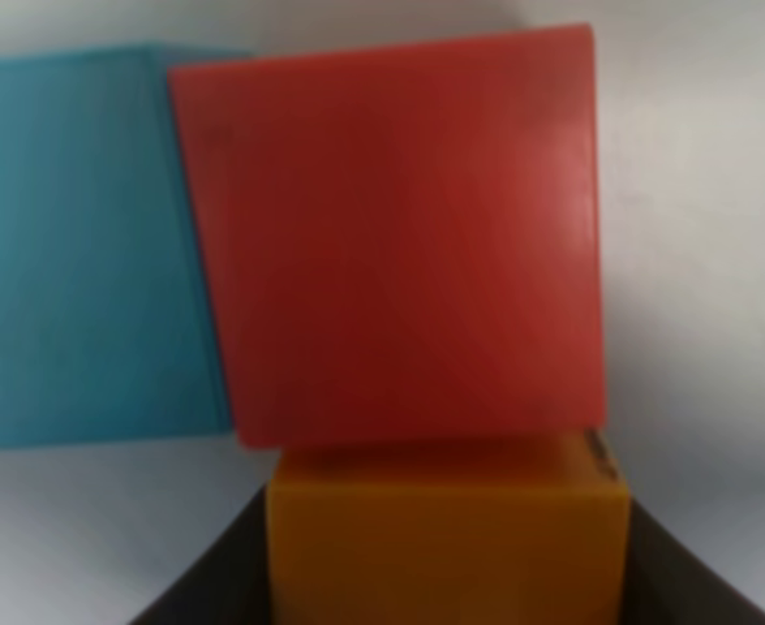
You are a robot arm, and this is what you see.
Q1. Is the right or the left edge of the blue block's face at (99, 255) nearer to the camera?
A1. The right edge.

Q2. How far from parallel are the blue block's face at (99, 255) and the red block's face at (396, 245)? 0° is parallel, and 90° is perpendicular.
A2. 3 degrees.

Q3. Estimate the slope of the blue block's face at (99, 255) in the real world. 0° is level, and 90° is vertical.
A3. 2 degrees.

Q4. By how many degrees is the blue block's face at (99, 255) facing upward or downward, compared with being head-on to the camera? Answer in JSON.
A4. {"direction": "down", "degrees": 12}

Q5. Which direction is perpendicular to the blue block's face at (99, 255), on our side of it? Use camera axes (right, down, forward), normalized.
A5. (-0.09, 0.26, -0.96)

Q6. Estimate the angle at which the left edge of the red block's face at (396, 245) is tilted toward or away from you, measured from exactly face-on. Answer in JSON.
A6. {"direction": "away", "degrees": 5}

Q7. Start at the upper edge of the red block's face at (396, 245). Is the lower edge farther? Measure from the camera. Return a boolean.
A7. True

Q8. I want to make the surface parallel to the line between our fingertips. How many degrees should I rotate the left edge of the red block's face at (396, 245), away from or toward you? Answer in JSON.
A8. {"turn": "toward", "degrees": 3}

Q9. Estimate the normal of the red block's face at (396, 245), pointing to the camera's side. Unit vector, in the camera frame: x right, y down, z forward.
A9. (-0.10, 0.30, -0.95)

